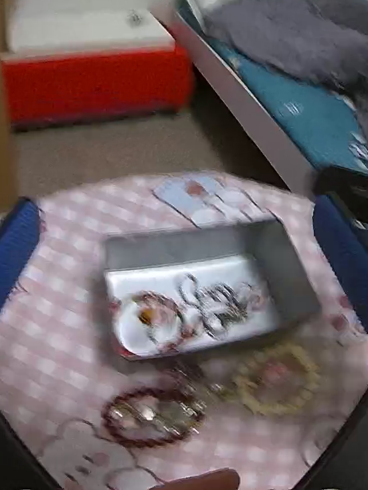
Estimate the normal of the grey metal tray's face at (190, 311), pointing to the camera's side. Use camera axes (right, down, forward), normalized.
[0.16, -0.50, -0.85]
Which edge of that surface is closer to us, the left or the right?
the left edge
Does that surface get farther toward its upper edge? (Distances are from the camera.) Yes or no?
yes
